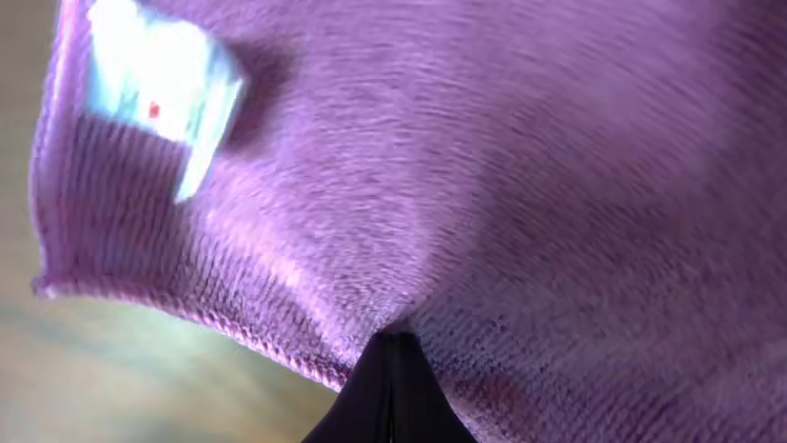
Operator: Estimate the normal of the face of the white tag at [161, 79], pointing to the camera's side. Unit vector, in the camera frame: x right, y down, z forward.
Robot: (-0.12, 0.44, -0.89)
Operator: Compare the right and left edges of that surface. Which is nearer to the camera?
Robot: the right edge
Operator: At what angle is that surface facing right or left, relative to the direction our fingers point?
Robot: left by 7°
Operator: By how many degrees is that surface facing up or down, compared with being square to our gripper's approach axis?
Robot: down by 2°
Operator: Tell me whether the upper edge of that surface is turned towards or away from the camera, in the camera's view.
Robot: towards the camera
